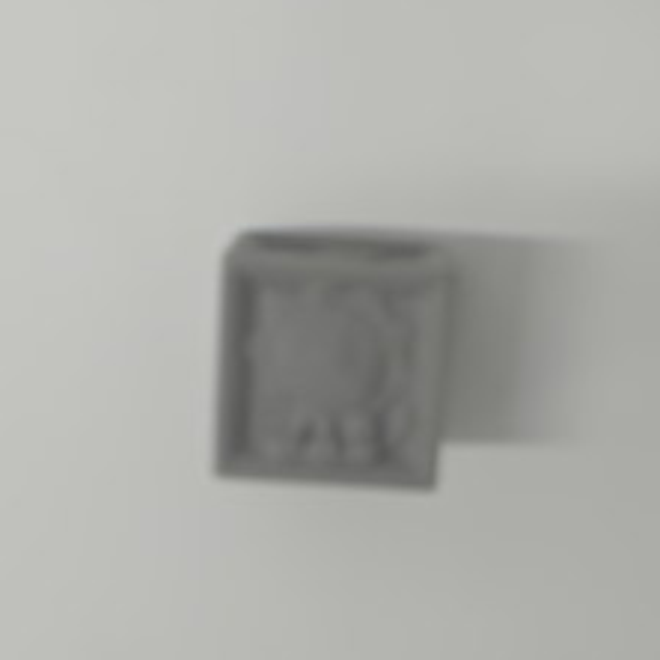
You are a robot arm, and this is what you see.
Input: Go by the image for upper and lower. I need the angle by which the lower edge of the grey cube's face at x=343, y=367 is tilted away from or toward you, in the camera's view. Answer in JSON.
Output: {"direction": "away", "degrees": 11}
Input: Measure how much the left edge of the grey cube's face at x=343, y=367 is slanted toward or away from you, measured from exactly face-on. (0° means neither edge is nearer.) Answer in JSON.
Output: {"direction": "none", "degrees": 0}
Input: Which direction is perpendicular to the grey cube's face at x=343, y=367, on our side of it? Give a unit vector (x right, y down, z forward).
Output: x=-0.01, y=0.16, z=-0.99
